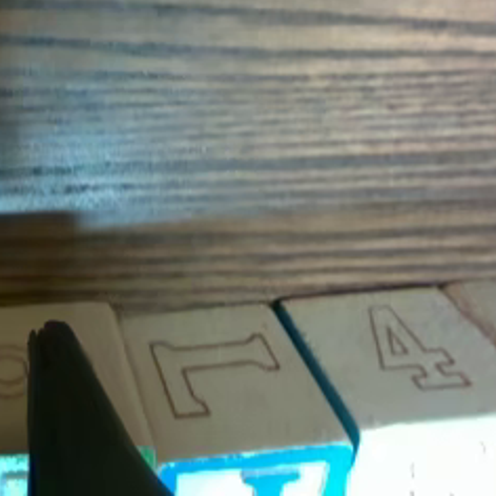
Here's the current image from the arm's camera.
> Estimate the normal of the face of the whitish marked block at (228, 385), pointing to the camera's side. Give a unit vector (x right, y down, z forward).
x=0.13, y=-0.79, z=-0.59
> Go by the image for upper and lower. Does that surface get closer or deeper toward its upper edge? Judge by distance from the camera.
Deeper.
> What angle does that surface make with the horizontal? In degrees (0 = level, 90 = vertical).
90°.
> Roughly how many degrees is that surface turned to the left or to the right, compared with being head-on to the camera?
11° right.
